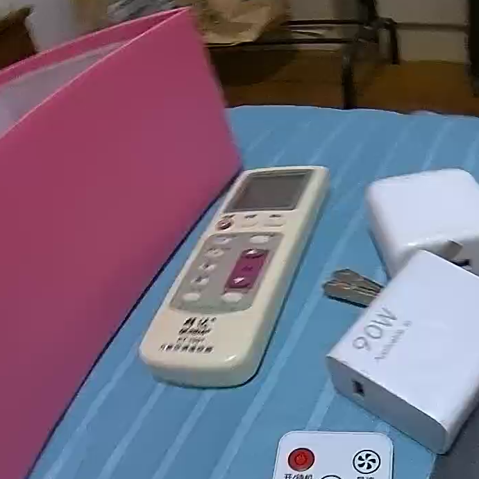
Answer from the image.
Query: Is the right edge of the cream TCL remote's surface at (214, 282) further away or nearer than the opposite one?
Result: Nearer.
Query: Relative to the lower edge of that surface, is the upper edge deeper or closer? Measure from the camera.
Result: Deeper.
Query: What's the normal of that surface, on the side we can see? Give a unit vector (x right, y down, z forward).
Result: x=-0.27, y=-0.78, z=-0.57
